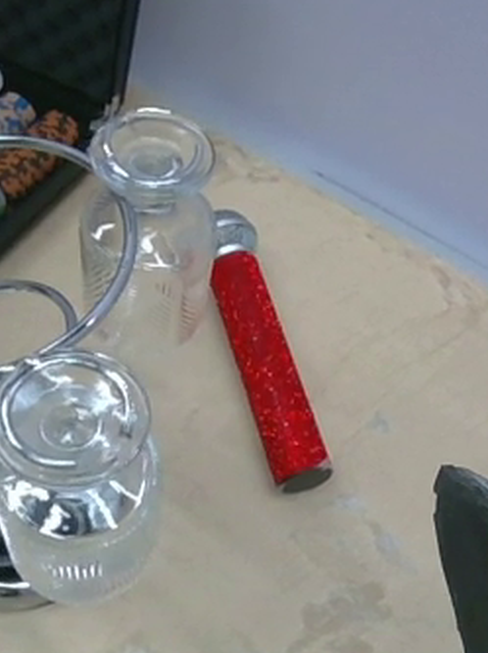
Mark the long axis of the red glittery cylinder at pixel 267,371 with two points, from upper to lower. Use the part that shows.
225,254 and 309,488
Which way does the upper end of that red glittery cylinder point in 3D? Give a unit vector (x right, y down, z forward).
(-0.28, -0.79, 0.54)
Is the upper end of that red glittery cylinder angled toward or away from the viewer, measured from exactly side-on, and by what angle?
30° away from the viewer
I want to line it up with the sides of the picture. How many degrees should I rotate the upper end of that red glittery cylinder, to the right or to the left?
turn it 20° to the right
